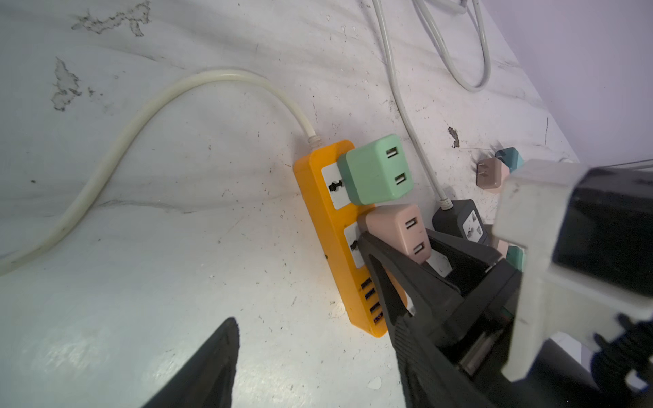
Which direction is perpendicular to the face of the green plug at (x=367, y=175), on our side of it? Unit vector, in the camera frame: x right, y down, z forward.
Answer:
(-0.71, 0.41, -0.57)
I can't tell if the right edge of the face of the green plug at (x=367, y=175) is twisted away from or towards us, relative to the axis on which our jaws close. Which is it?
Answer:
Towards.
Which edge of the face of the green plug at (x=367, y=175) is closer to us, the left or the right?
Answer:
Right.
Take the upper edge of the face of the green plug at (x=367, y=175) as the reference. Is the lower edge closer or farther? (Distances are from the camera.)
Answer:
Farther.
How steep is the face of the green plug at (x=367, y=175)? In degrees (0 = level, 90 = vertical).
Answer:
84°.
